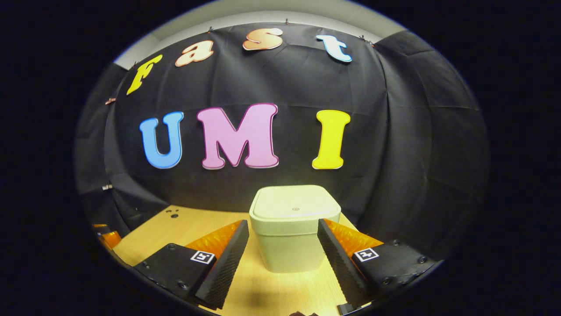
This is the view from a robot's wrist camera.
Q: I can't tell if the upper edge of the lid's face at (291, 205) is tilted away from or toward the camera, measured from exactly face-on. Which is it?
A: Away.
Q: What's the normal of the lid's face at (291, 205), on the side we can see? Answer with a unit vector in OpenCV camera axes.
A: x=-0.03, y=-0.99, z=-0.13
